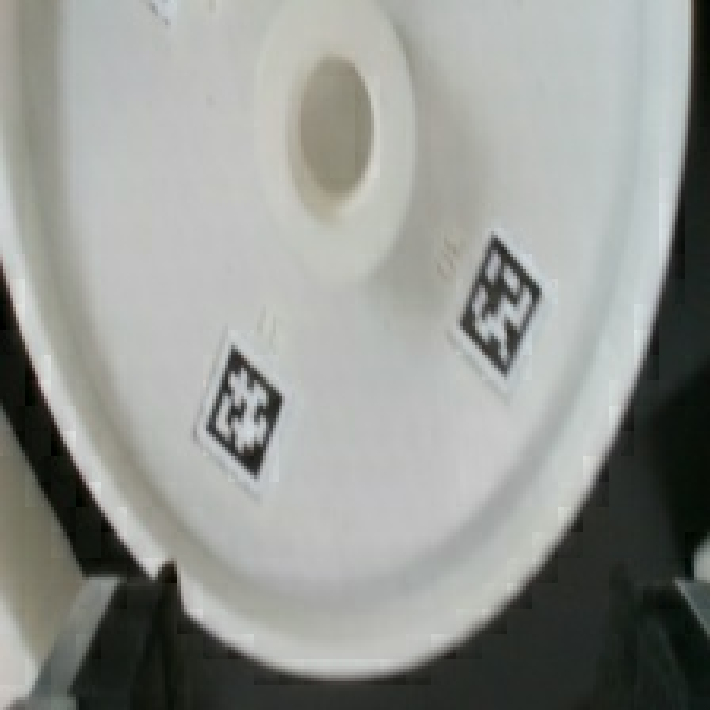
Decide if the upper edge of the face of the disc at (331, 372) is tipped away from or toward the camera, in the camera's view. Toward.
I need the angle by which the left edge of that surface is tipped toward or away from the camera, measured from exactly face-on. 0°.
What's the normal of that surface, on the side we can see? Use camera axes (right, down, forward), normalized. (0.04, 0.32, -0.95)
